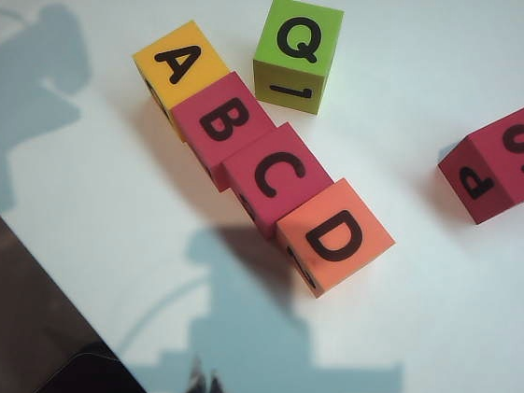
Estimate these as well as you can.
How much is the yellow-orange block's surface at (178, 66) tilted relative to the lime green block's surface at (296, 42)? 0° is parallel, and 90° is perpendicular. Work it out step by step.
Normal (right, down, forward): (-0.04, -0.29, -0.95)
Other normal: (-0.03, -0.29, -0.96)
Result: 0°
